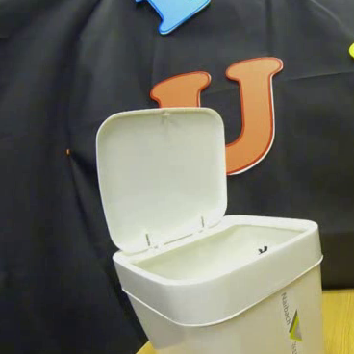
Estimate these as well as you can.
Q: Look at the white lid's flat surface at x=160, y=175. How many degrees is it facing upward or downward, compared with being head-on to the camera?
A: 0 deg.
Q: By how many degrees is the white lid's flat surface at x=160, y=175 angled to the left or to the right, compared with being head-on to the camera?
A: Right by 28 deg.
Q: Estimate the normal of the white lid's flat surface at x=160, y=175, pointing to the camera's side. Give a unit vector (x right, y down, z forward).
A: x=0.52, y=0.00, z=-0.85
